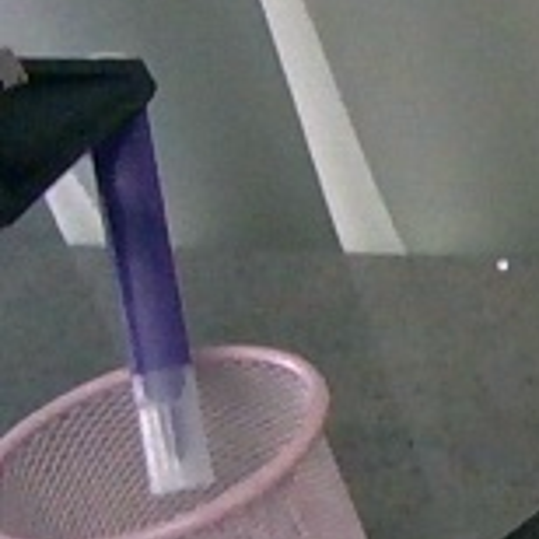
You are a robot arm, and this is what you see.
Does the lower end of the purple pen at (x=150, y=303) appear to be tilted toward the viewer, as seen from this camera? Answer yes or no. No.
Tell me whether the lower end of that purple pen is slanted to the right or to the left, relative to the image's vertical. Right.
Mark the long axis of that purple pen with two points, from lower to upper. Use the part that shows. (x=183, y=490) and (x=118, y=116)
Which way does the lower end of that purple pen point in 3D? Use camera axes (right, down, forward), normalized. (0.09, 0.78, 0.62)
